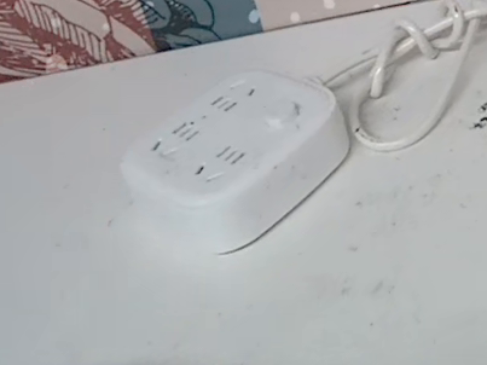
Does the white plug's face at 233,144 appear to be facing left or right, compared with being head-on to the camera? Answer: left
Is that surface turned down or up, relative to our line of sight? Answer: up
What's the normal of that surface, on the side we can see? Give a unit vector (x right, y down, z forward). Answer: x=-0.35, y=-0.75, z=-0.55
